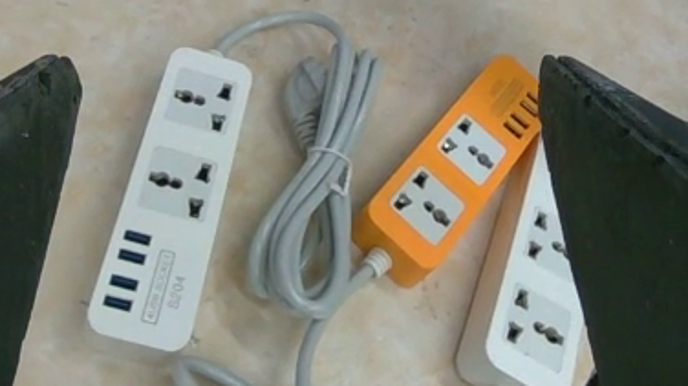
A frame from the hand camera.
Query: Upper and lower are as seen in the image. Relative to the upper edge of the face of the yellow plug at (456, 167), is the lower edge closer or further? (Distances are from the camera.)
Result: closer
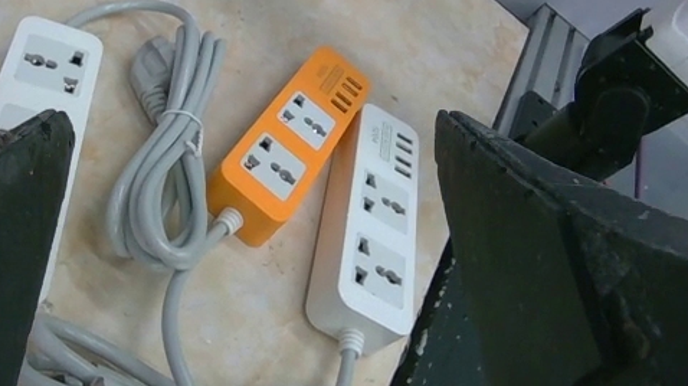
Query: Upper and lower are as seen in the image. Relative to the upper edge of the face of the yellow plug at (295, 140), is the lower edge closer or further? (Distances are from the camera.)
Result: closer
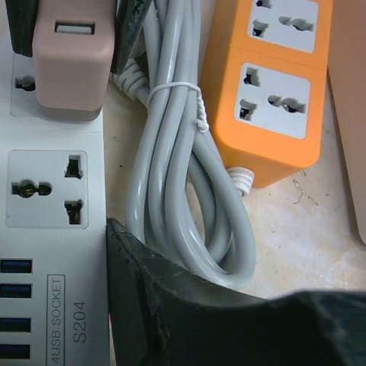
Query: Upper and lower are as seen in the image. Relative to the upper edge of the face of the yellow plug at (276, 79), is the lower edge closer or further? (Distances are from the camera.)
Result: closer
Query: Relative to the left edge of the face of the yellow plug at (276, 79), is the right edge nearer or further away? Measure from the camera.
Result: further away
